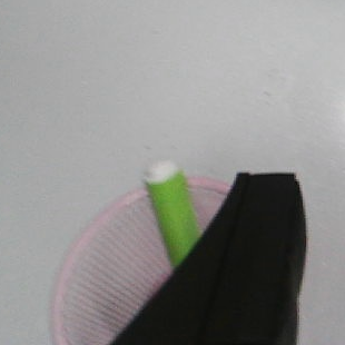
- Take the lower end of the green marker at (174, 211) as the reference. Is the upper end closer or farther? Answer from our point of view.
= closer
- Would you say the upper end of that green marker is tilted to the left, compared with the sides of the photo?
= yes
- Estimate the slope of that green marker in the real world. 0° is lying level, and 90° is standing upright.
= 57°
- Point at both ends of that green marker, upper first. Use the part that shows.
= (160, 161) and (188, 261)
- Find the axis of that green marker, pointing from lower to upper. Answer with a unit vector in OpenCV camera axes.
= [-0.24, -0.82, -0.51]
